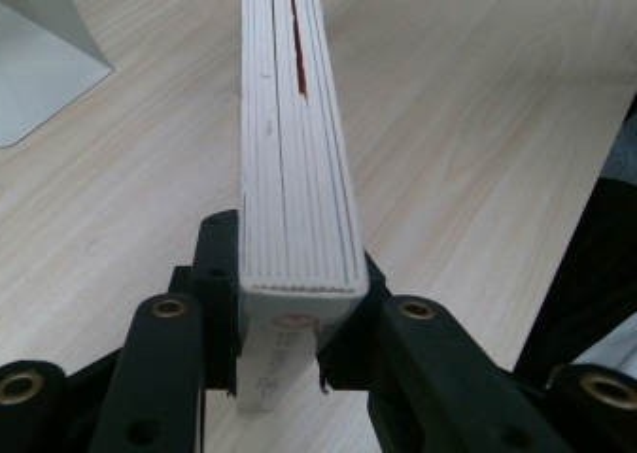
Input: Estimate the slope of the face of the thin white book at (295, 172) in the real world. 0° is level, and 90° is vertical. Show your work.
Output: Normal (right, down, forward): x=0.22, y=-0.53, z=-0.82
Up: x=0.21, y=-0.49, z=-0.84
Result: 2 degrees
